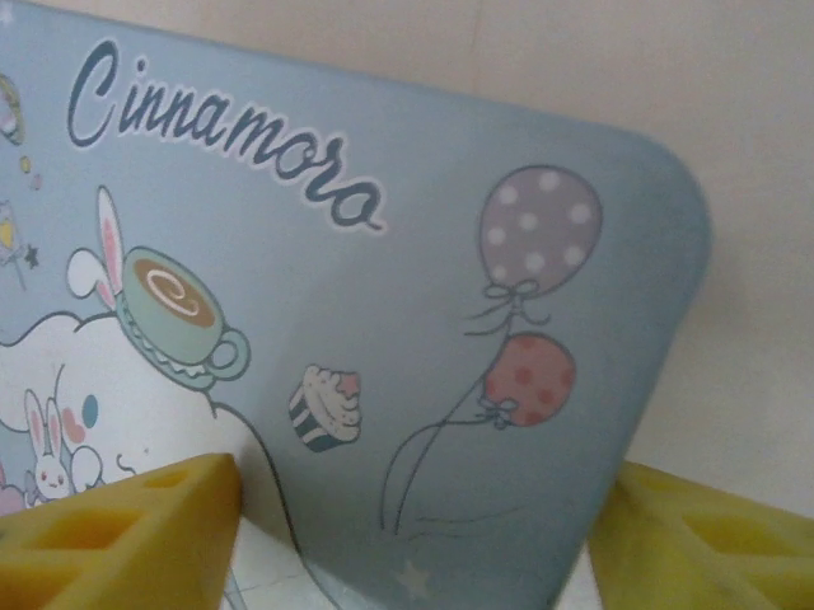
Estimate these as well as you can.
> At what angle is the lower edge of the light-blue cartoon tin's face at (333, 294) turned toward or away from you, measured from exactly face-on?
away from me by 4°
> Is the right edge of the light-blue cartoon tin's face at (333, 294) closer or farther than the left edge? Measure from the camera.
closer
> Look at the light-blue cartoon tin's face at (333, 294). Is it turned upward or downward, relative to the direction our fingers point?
upward
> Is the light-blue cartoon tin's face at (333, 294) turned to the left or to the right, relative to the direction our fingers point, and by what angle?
to the left by 28°
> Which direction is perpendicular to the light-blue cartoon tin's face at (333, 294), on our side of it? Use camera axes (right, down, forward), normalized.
(-0.44, 0.08, -0.89)
